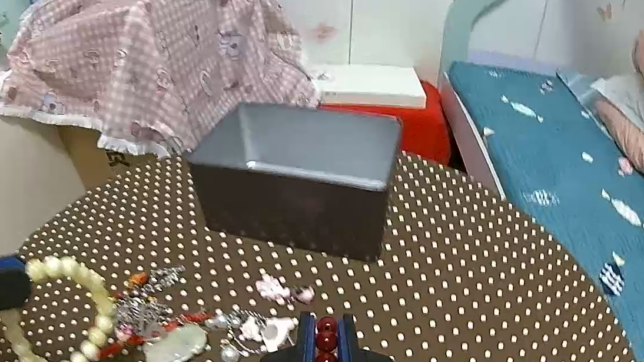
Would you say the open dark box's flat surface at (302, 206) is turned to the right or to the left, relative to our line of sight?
left

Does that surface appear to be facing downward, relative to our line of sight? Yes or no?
yes

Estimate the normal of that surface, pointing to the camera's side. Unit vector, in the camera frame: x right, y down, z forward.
(-0.27, 0.59, -0.76)

